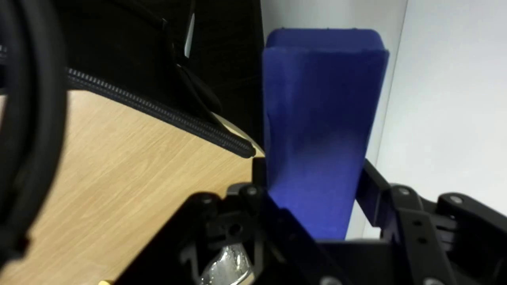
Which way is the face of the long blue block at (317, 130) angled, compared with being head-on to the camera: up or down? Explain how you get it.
Normal (right, down, forward): x=-0.14, y=0.50, z=-0.86
Result: Down.

